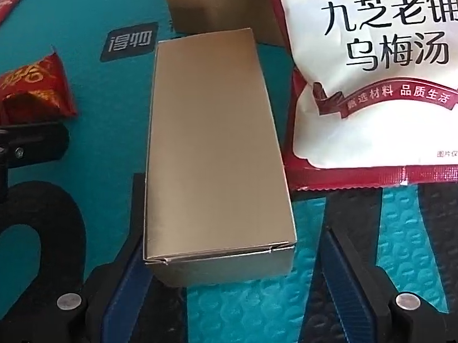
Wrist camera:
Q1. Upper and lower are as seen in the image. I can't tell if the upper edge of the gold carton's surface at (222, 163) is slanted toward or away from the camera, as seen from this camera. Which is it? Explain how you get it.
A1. Normal (right, down, forward): [-0.12, -0.49, -0.87]
Result: Away.

